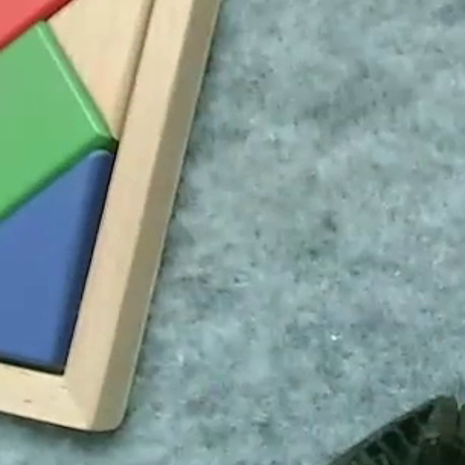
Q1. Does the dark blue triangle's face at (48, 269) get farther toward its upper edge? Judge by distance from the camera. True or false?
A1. True

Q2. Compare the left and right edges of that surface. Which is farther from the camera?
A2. The left edge

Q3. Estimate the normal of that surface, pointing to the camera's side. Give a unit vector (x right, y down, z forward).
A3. [-0.48, -0.20, -0.85]

